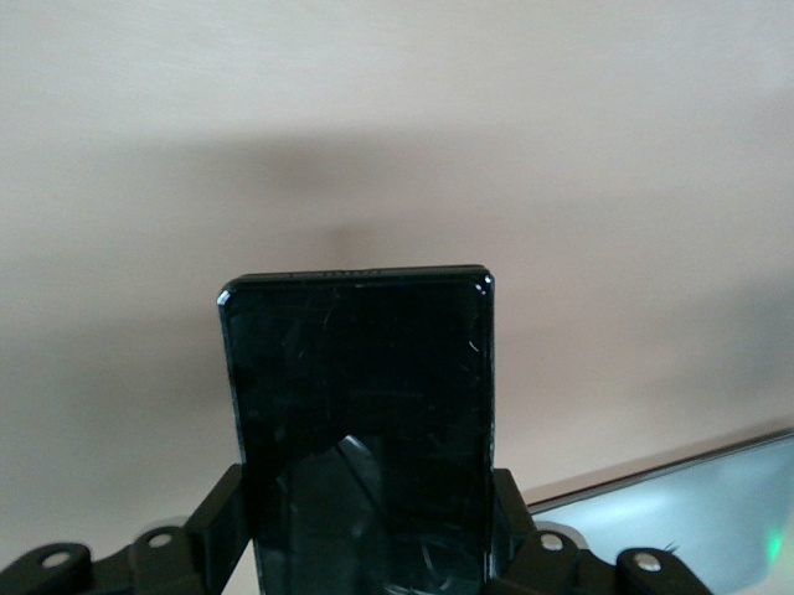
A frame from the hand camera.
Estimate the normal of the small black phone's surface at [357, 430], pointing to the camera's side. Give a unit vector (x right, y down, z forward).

x=-0.07, y=0.21, z=-0.97

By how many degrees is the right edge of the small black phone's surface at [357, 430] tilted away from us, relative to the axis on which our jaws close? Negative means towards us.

-4

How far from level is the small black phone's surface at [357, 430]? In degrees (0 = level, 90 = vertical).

20 degrees

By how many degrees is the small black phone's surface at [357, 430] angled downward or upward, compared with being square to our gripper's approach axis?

Down by 8 degrees

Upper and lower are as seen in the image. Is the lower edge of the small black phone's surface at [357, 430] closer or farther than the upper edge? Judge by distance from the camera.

Farther

